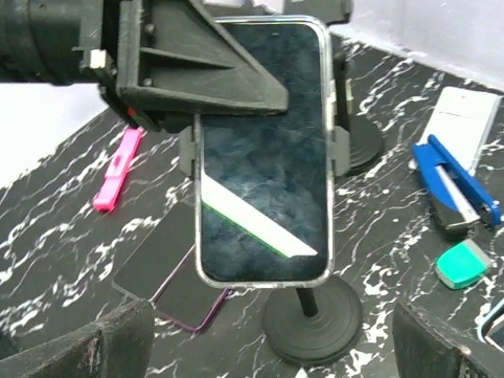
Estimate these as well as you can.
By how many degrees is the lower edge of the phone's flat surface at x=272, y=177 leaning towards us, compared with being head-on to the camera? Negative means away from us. 17
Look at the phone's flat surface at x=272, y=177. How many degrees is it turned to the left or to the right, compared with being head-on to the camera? 5 degrees to the left
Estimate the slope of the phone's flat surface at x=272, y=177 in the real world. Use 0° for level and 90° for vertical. 26 degrees
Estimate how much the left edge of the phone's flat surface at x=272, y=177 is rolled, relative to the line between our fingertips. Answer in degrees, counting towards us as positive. -3
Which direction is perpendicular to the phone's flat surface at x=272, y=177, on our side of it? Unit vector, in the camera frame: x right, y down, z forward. [-0.12, -0.26, -0.96]
